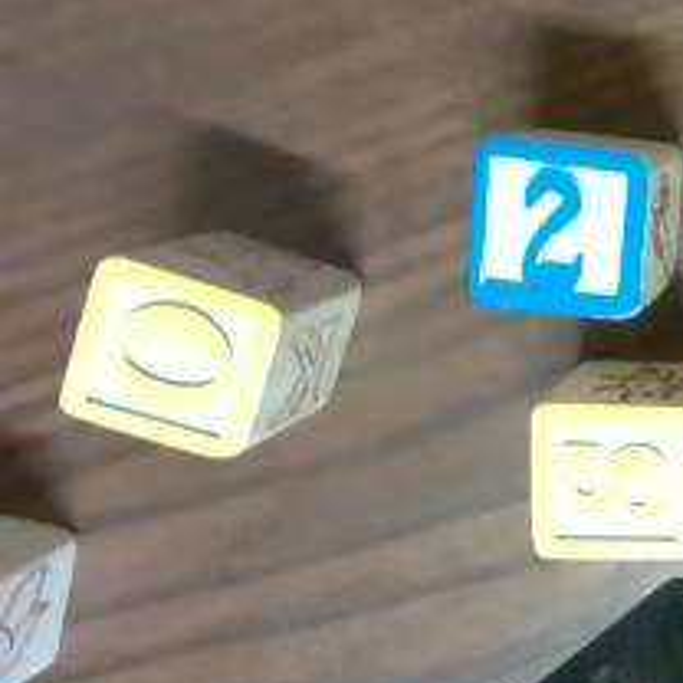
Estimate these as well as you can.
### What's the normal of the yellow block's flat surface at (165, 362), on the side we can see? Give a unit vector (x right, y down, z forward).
[-0.39, 0.28, -0.88]

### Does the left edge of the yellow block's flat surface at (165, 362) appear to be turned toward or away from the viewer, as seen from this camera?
away from the viewer

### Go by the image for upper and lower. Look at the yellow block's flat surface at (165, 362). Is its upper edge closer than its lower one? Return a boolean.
true

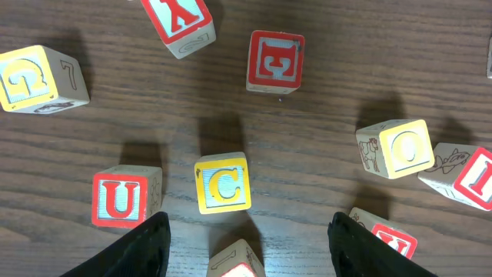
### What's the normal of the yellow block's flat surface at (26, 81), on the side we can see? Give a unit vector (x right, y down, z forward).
[0.03, 0.09, -1.00]

